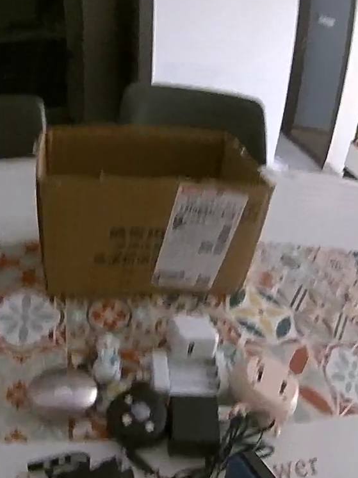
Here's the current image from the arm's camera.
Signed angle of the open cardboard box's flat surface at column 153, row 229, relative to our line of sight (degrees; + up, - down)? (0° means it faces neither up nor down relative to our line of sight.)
-35
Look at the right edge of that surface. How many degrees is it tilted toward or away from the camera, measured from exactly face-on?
Away by 12 degrees
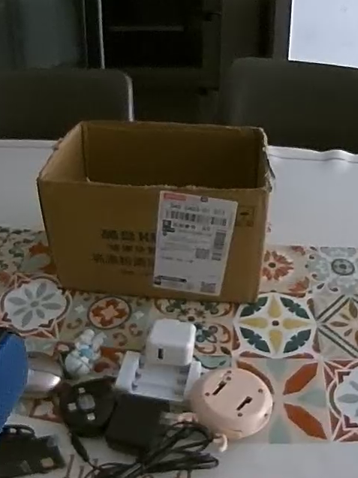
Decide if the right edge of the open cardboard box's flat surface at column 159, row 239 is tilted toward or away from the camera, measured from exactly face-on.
Toward
